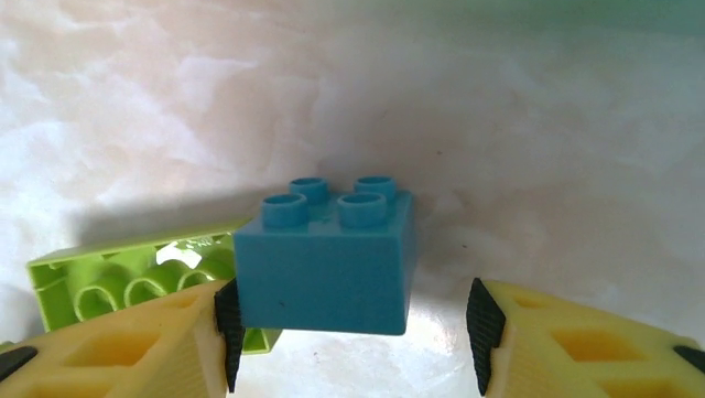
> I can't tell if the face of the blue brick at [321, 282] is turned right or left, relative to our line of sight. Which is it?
left
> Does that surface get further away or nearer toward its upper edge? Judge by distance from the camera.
nearer
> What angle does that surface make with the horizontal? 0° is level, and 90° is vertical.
1 deg
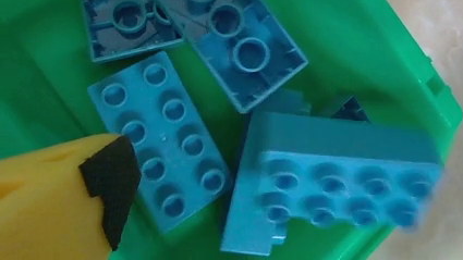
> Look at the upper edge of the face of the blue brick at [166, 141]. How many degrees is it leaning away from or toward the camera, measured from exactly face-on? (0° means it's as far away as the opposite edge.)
4 deg toward the camera
